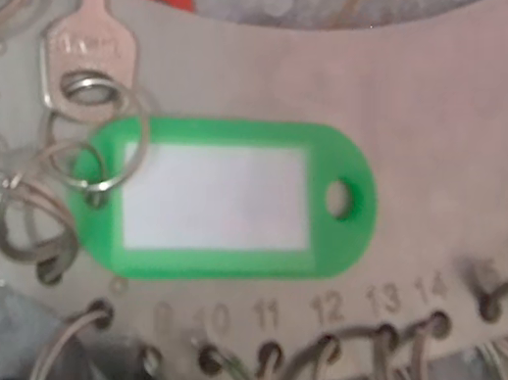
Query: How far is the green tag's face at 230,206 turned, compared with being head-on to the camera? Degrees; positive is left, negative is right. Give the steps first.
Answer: Normal (right, down, forward): x=0.41, y=0.05, z=-0.91
Result: -22
